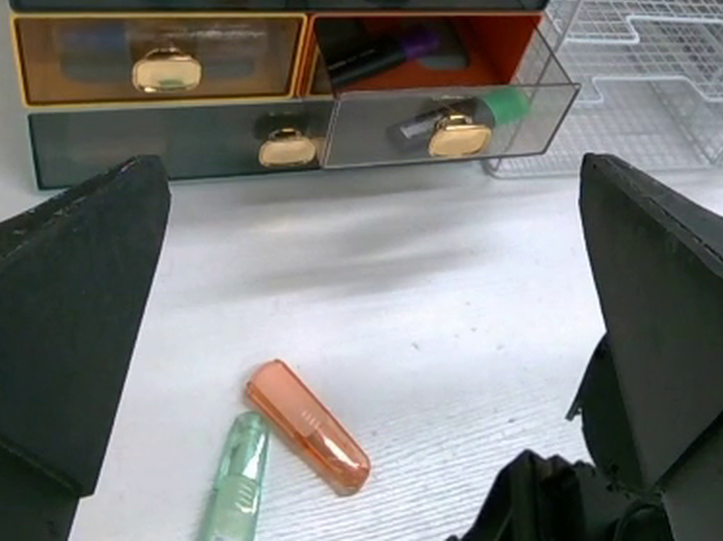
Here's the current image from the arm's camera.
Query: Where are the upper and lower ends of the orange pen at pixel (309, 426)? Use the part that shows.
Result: (257, 370) and (362, 485)
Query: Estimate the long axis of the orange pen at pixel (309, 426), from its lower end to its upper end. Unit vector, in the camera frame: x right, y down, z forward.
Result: (-0.71, -0.68, 0.19)
